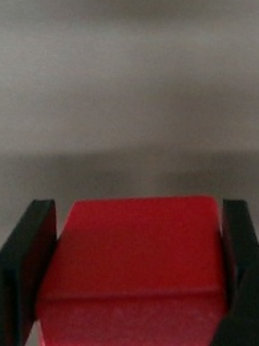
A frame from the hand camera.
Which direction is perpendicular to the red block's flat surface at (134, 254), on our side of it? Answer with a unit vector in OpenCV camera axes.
(-0.09, -0.88, -0.46)
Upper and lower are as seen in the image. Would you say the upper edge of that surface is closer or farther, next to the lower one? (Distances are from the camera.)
farther
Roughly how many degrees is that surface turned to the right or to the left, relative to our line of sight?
left by 9 degrees
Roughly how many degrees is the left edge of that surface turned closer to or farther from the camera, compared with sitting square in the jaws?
farther by 3 degrees
